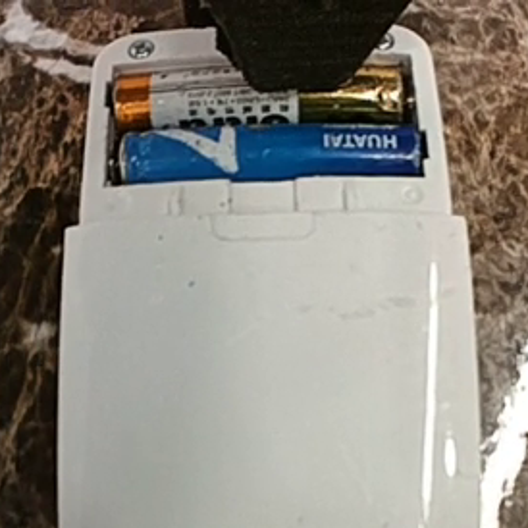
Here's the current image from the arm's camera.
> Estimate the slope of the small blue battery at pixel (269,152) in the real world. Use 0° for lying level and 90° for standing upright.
0°
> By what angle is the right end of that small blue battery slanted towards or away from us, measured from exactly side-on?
1° towards
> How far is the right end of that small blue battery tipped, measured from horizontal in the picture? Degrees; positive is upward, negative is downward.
2
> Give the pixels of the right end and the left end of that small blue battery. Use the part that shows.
(421,152) and (118,163)
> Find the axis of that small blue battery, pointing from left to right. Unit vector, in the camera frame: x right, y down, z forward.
[1.00, -0.04, -0.03]
